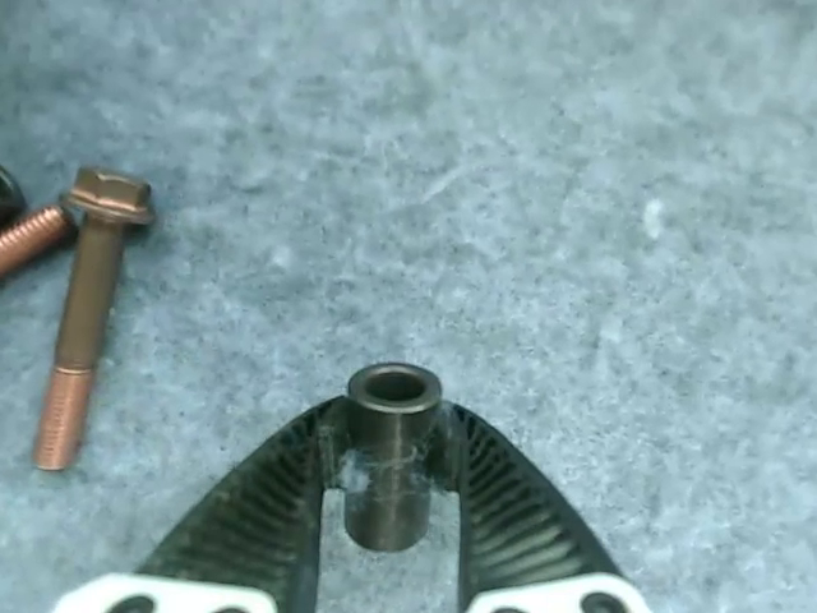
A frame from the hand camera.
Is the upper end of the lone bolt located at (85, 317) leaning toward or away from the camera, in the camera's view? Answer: toward
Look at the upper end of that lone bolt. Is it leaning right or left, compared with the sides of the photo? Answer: right
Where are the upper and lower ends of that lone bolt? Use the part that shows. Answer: (116, 172) and (52, 470)
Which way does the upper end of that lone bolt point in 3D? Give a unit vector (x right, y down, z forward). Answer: (0.29, -0.94, -0.17)
